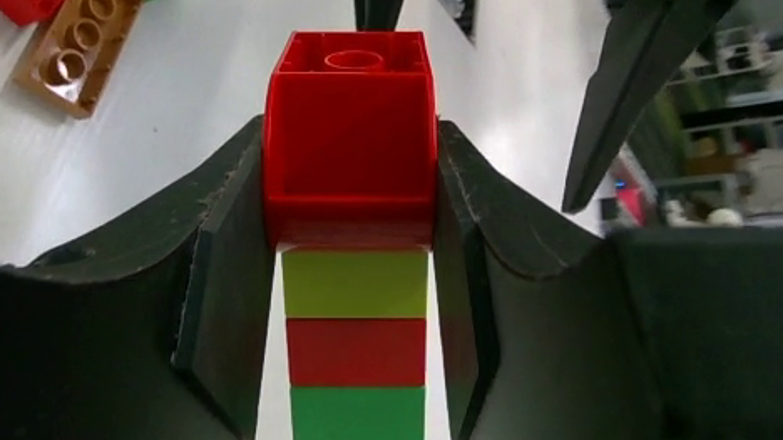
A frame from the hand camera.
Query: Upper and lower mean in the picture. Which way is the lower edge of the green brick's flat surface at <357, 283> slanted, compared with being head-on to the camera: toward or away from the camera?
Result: away
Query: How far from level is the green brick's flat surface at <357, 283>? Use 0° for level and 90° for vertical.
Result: 66 degrees
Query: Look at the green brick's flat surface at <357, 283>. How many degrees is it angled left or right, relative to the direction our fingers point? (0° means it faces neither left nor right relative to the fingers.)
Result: 1 degree right
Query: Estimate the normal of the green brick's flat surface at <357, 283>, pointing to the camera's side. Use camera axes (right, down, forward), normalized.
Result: [0.03, 0.61, -0.79]
